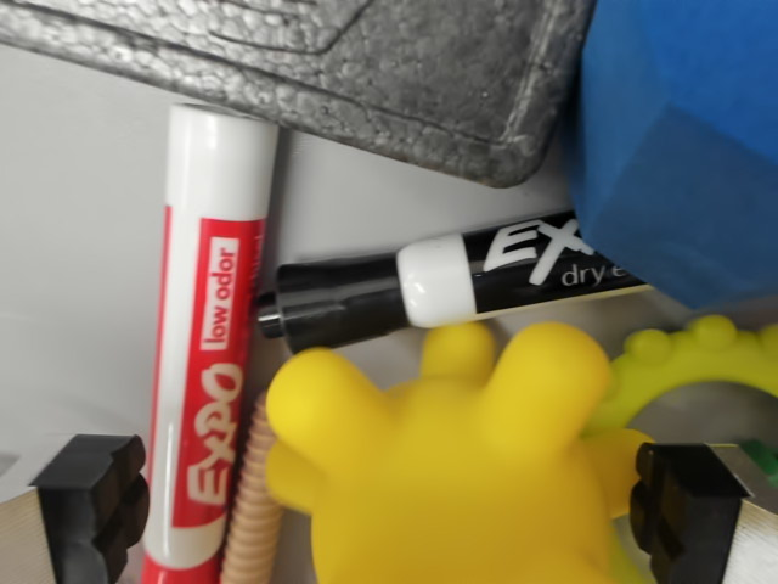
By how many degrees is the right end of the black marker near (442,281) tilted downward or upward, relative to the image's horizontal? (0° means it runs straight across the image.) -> 11° up
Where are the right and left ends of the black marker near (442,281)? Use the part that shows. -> (635,244) and (258,317)
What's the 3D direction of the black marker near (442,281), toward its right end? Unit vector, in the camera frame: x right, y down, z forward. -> (0.97, -0.19, -0.12)
